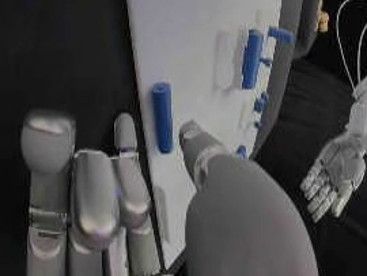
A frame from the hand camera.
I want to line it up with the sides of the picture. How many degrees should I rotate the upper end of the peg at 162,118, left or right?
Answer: Turn it 4° right.
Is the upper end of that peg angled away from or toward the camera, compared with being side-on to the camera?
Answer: Toward.
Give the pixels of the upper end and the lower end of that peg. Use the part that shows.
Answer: 160,82 and 164,153
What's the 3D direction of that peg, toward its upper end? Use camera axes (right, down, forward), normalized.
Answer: (0.01, -0.78, -0.63)
